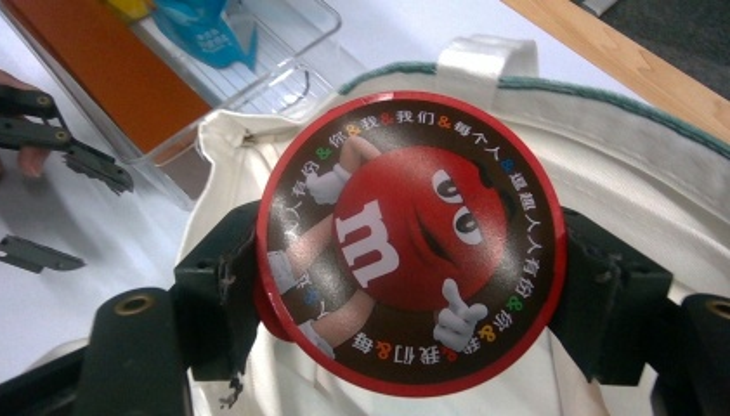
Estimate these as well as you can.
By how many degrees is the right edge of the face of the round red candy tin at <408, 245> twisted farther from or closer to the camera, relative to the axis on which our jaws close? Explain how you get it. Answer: Normal (right, down, forward): x=-0.01, y=-0.17, z=-0.99
Line between the fingertips: x=1.00, y=0.01, z=0.01
Result: 1° closer to the camera
